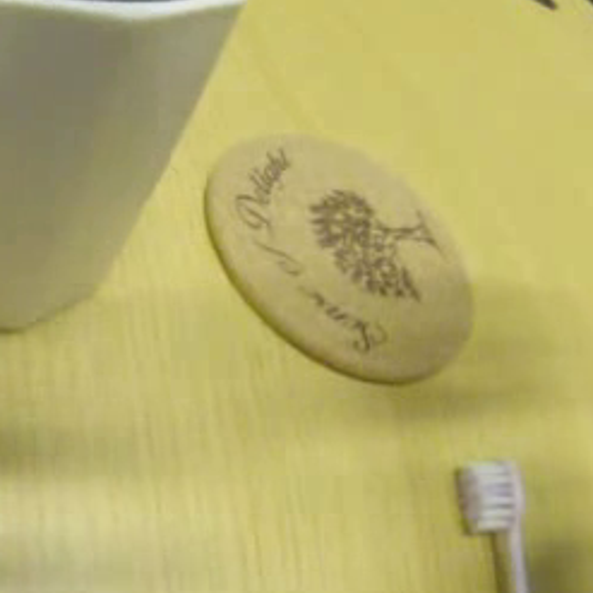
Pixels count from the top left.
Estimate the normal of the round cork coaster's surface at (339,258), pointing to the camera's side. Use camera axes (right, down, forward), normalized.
(0.46, -0.56, -0.69)

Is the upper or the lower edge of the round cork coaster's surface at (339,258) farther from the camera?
upper

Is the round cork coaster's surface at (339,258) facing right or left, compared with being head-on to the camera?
right

